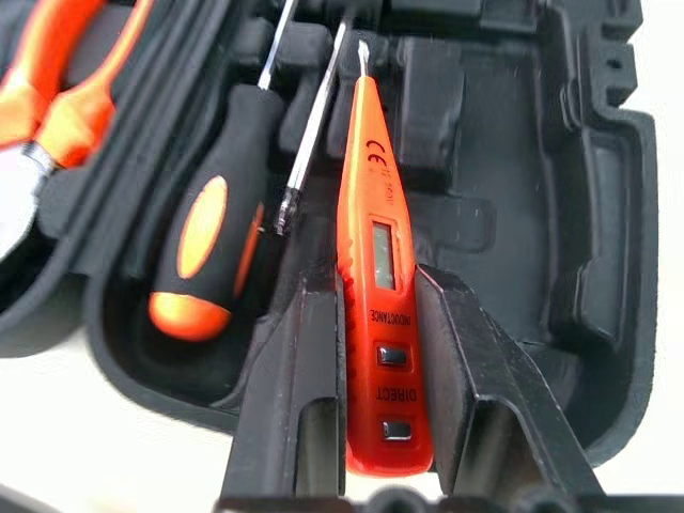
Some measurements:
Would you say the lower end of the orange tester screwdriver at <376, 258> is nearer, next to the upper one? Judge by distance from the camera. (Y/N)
Y
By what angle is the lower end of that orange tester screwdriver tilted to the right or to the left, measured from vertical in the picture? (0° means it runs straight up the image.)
To the right by 4 degrees
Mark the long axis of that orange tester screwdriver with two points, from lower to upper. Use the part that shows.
<391, 476> and <360, 41>
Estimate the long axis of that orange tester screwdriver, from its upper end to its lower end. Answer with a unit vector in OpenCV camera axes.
x=0.02, y=0.87, z=-0.50
